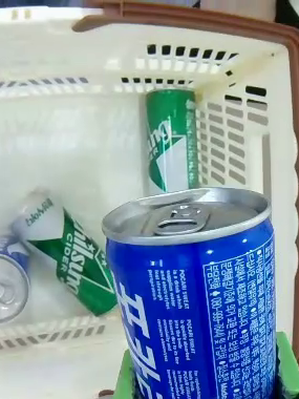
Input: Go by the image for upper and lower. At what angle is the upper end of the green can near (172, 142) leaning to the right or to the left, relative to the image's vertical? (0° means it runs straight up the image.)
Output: 2 degrees left.
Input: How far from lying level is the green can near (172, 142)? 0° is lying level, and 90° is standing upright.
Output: 1 degree.
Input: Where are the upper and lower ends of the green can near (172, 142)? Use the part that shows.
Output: (171, 89) and (174, 194)
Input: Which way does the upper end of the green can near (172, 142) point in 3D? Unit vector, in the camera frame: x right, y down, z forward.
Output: (-0.04, -1.00, 0.00)
